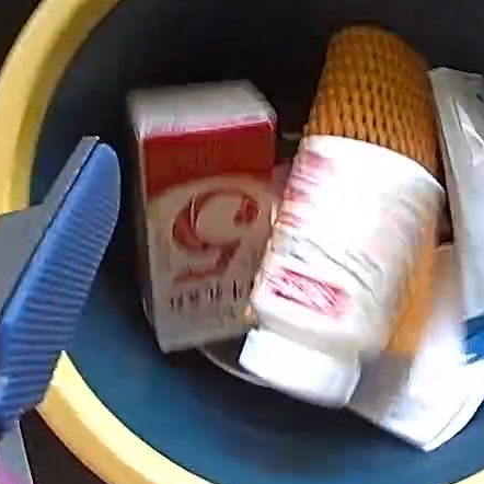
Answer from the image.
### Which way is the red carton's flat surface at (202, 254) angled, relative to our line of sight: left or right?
right

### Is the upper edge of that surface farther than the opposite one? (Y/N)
N

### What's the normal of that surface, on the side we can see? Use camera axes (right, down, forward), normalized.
(0.32, 0.41, -0.85)

